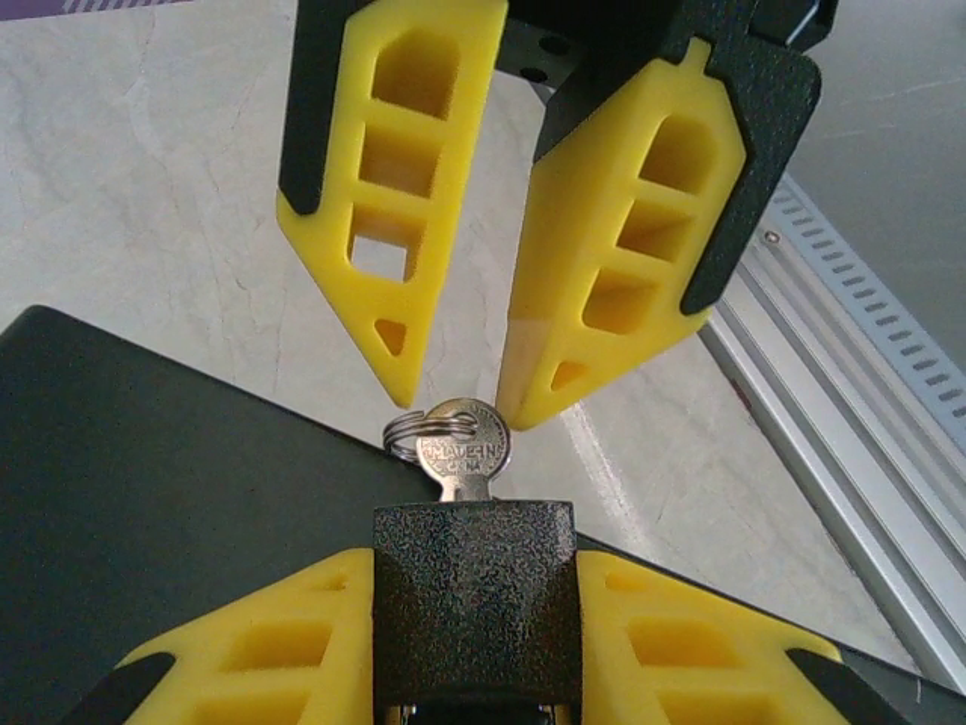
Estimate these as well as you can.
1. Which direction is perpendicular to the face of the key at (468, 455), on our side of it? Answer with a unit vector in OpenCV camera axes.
x=0.07, y=-0.45, z=-0.89
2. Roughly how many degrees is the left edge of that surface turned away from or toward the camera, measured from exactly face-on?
3° toward.
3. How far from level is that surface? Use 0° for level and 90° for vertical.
4°.
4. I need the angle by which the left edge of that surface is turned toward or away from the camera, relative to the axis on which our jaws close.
4° toward.
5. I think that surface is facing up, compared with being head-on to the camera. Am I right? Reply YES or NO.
YES
